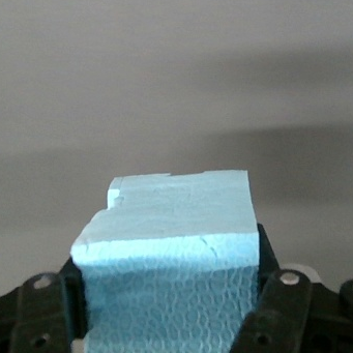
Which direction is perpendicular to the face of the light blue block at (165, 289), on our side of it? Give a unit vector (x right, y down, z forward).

(-0.06, 0.30, -0.95)

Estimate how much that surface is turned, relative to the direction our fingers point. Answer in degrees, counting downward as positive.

3

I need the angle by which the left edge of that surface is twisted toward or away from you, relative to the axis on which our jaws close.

0 degrees

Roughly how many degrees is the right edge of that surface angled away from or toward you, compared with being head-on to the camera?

Toward me by 5 degrees

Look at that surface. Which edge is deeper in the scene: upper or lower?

The lower edge

